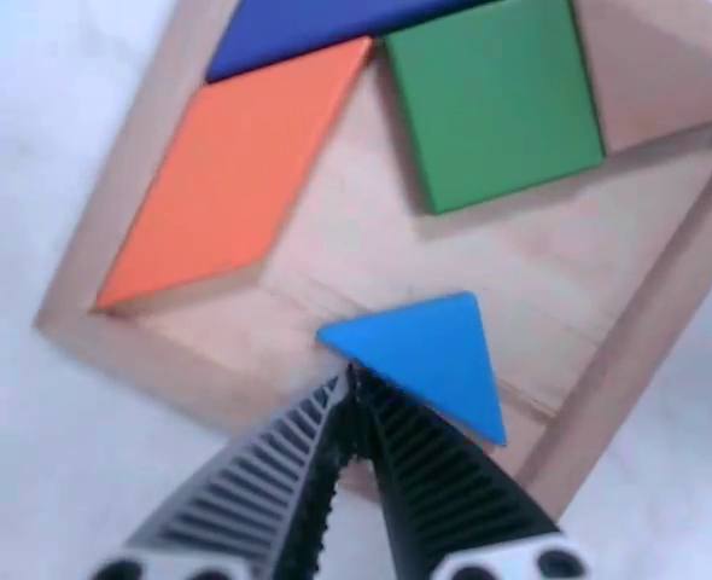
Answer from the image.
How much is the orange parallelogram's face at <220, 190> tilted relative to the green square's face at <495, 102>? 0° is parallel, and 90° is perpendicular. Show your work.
Normal (right, down, forward): x=-0.08, y=0.11, z=-0.99
Other normal: x=-0.04, y=0.13, z=-0.99
Result: 3 degrees.
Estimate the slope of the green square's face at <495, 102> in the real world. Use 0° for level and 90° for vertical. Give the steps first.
Normal (right, down, forward): x=-0.04, y=0.13, z=-0.99
Up: x=-0.06, y=0.14, z=-0.99
Result: 1 degree.
